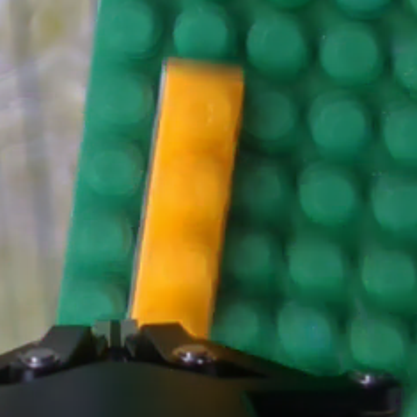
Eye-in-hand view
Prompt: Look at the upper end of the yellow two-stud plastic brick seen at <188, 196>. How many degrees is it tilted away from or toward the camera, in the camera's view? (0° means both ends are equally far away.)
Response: toward by 7 degrees

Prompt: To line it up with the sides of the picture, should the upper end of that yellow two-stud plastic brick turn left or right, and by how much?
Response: turn it left by 8 degrees

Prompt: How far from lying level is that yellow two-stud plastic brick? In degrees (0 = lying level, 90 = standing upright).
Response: 2 degrees

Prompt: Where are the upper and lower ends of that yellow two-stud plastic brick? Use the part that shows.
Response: <208, 66> and <168, 330>

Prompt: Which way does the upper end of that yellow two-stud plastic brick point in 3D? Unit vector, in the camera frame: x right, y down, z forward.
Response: [0.15, -0.98, -0.14]

